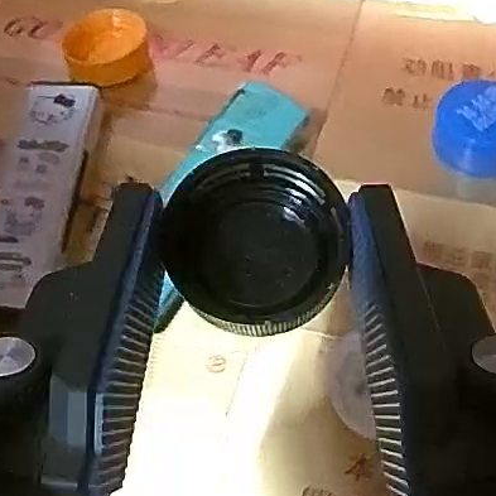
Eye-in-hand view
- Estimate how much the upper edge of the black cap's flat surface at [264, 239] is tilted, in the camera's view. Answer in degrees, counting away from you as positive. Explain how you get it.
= Normal (right, down, forward): x=-0.16, y=-0.02, z=-0.99
Result: 2
